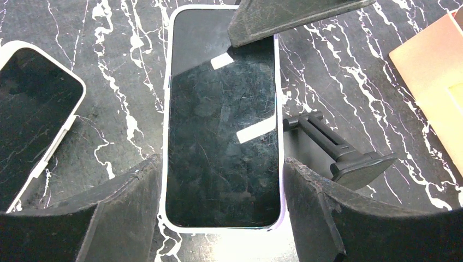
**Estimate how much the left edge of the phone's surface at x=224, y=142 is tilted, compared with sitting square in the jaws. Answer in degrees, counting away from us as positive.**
0

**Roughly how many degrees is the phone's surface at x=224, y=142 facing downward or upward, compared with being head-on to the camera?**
up by 6 degrees

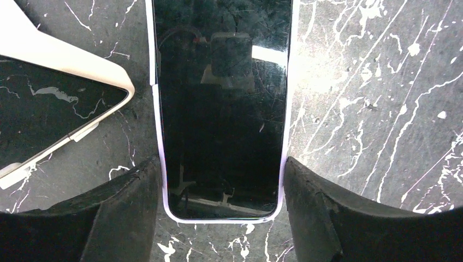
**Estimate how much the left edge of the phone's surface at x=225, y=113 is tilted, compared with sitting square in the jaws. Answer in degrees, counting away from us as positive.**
-2

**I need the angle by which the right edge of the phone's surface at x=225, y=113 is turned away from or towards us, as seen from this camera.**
away by 2 degrees

